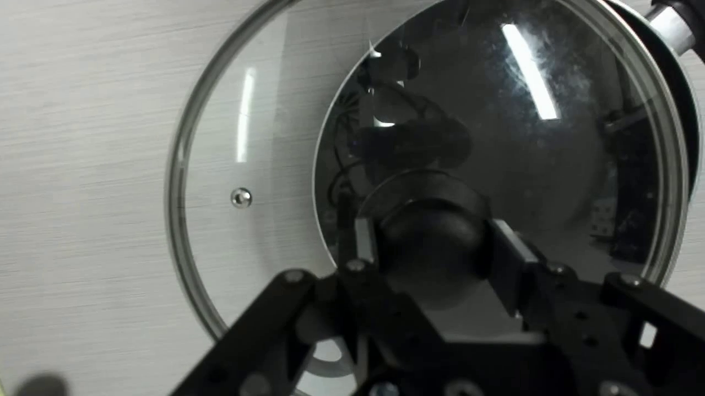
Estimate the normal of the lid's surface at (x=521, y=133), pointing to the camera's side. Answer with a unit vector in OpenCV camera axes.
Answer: [-0.06, 0.23, -0.97]
